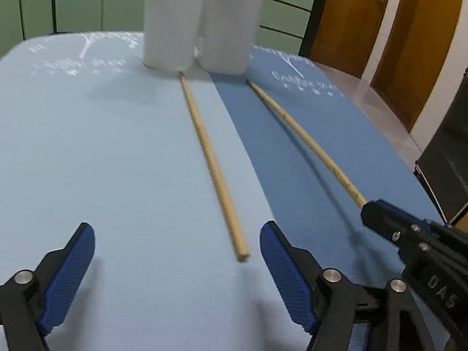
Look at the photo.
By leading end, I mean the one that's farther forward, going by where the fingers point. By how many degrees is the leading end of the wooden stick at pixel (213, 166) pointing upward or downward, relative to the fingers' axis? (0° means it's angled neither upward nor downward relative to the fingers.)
Upward by 28 deg.

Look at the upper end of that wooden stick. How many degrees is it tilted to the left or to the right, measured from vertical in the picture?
To the left by 19 deg.

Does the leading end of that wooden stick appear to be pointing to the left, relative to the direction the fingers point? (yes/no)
Yes.

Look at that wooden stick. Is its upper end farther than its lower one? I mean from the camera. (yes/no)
Yes.

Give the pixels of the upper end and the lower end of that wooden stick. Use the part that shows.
(179, 73) and (245, 260)

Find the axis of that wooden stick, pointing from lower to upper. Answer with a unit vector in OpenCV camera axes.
x=-0.30, y=-0.73, z=0.61

